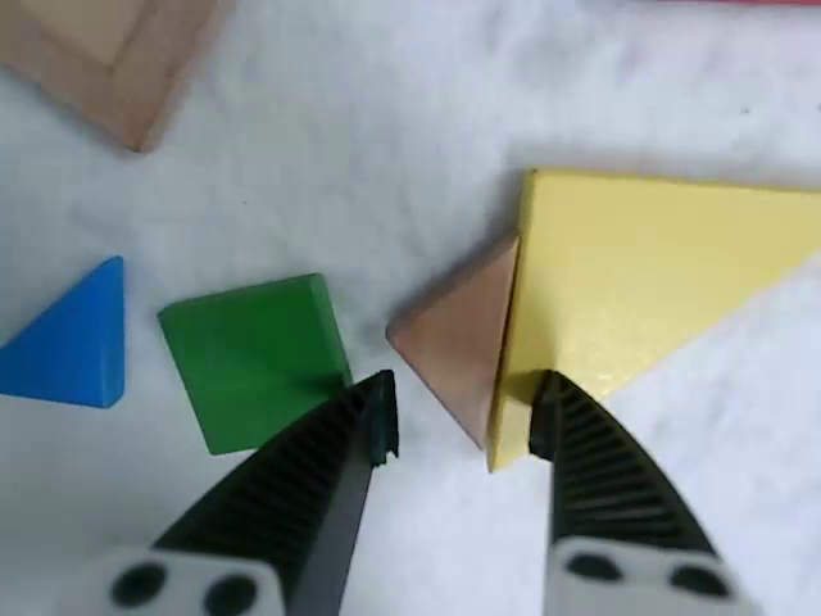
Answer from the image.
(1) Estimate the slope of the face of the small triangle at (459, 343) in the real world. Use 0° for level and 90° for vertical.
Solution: 3°
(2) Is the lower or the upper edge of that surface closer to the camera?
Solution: the upper edge
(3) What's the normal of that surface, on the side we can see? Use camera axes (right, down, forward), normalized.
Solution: (-0.02, 0.34, -0.94)
